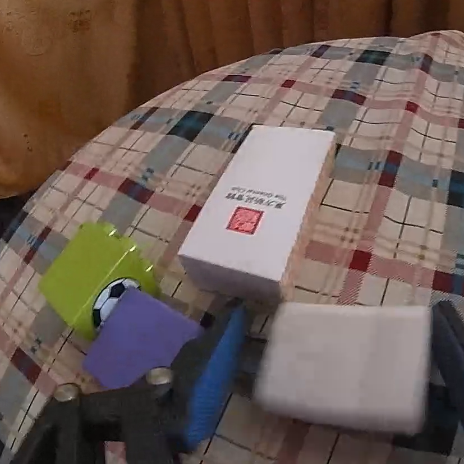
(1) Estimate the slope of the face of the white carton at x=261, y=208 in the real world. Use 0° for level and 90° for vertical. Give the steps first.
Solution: Normal (right, down, forward): [-0.25, -0.58, -0.78]
Up: [-0.25, -0.56, -0.79]
Result: 1 degree.
